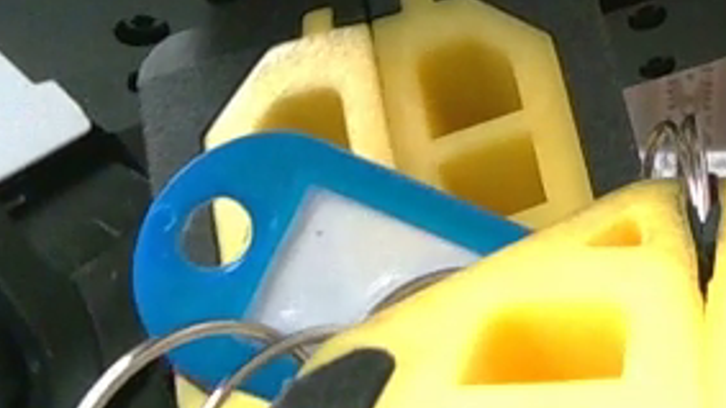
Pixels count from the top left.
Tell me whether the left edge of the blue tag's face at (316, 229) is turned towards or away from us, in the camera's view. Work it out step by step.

Normal (right, down, forward): x=-0.33, y=-0.03, z=-0.94
Result: away

